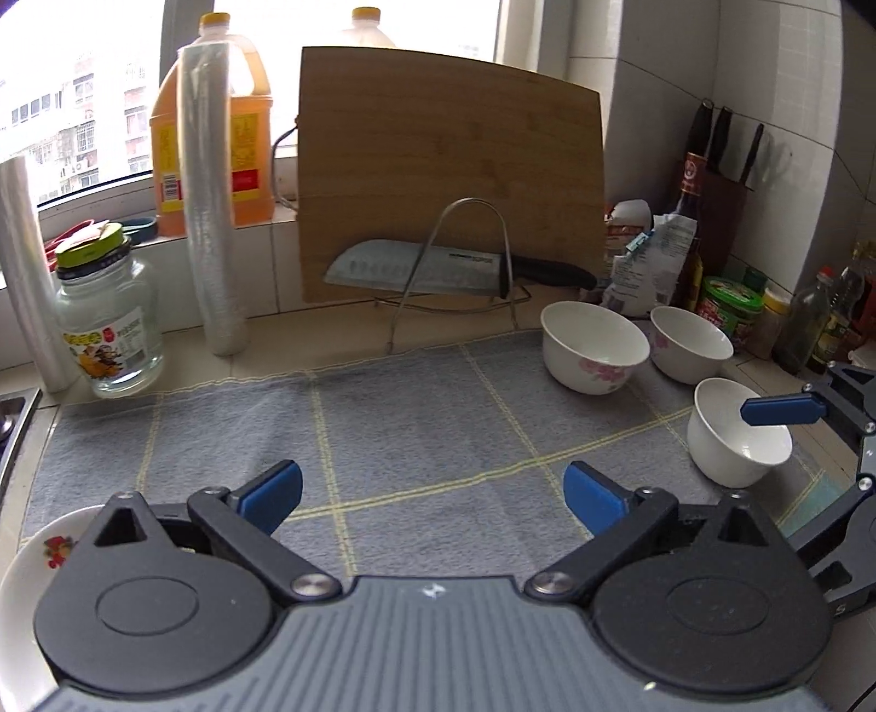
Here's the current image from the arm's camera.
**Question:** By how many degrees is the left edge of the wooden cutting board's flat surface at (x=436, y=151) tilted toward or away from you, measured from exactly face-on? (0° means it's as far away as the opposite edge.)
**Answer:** 22° toward me

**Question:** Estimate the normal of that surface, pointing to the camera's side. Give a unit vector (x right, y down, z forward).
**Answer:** (0.37, 0.27, -0.89)

